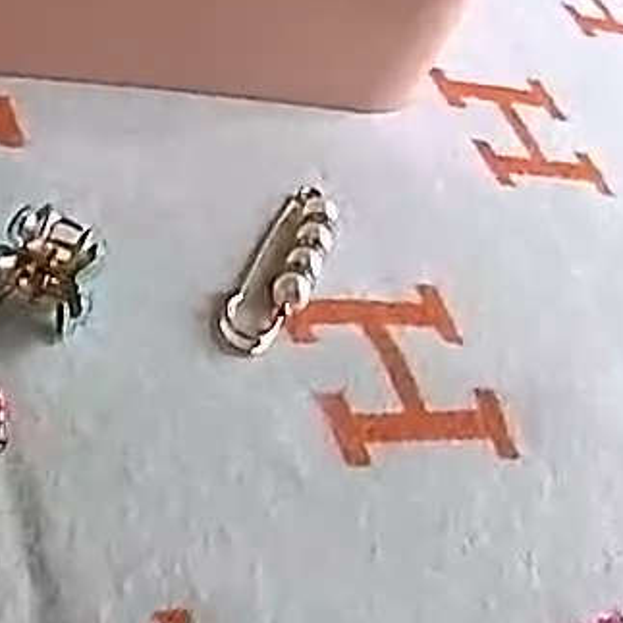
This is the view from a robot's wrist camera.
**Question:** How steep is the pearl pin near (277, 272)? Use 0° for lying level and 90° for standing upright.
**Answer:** 3 degrees.

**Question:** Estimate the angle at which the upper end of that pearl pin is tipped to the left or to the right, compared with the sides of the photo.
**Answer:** 32 degrees right.

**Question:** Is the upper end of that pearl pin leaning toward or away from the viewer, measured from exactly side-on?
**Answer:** Away.

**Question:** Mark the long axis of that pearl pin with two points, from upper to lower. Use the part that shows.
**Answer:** (326, 192) and (227, 353)

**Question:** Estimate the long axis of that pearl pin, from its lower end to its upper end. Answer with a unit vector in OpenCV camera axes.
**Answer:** [0.37, -0.61, 0.70]

